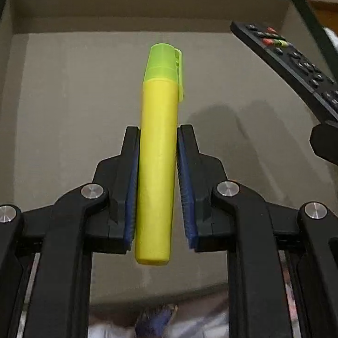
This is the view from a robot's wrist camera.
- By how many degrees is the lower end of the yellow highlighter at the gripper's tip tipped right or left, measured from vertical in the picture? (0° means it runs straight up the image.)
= left by 4 degrees
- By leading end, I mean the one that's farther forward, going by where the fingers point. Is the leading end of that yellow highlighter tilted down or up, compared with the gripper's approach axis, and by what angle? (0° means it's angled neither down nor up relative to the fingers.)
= up by 40 degrees
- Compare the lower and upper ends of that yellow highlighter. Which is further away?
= upper
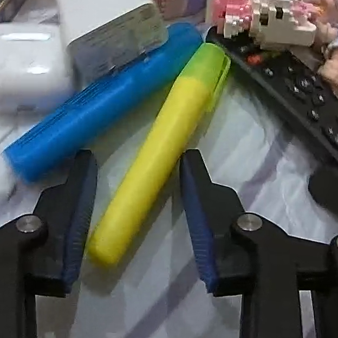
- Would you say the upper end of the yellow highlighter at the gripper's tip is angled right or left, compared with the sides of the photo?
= right
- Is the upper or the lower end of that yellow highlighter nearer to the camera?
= lower
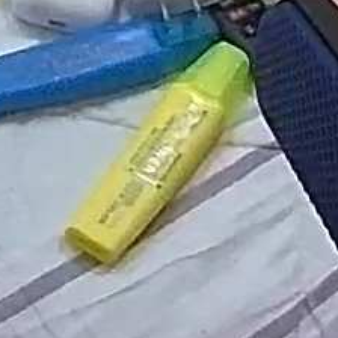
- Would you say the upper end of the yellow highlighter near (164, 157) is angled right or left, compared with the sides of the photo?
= right
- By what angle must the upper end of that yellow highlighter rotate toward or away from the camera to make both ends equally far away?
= turn it toward the camera by 33 degrees
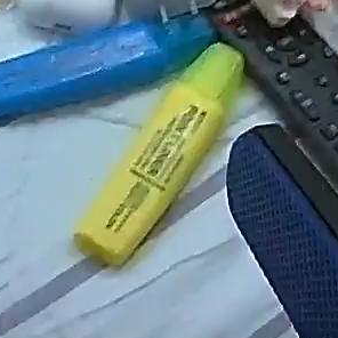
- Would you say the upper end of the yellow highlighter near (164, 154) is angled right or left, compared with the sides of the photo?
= right
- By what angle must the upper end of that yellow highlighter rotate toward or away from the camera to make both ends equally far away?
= turn it toward the camera by 30 degrees
